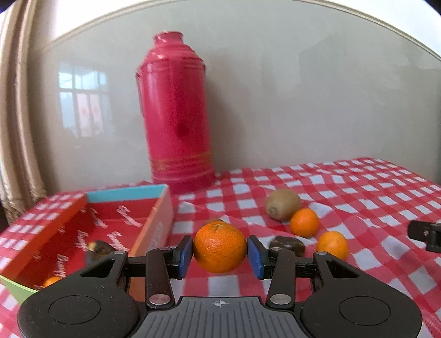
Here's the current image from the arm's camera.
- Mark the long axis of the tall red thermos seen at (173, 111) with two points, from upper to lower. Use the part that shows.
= (166, 31) and (184, 193)
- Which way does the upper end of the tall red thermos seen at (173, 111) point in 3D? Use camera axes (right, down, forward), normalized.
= x=-0.07, y=-0.95, z=-0.32
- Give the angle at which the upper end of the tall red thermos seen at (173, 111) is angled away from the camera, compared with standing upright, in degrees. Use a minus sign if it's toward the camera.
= -2
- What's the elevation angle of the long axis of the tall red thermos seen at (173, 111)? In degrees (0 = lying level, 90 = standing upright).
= 88°
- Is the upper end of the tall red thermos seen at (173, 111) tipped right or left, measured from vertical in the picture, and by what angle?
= 6° left
